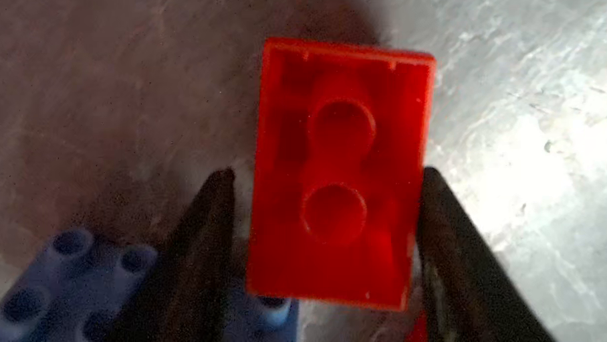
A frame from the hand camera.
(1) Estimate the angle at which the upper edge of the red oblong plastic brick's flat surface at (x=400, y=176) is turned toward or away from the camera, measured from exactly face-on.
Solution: Toward the camera by 23°
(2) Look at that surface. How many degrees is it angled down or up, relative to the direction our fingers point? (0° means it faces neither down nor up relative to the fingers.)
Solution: Up by 30°
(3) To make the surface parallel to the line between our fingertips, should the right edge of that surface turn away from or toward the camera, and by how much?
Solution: Turn it away from the camera by 3°
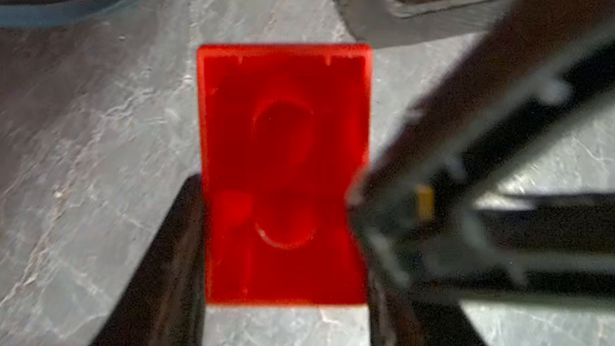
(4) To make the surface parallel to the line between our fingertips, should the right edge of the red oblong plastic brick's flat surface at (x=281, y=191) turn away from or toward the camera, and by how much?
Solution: Turn it away from the camera by 2°
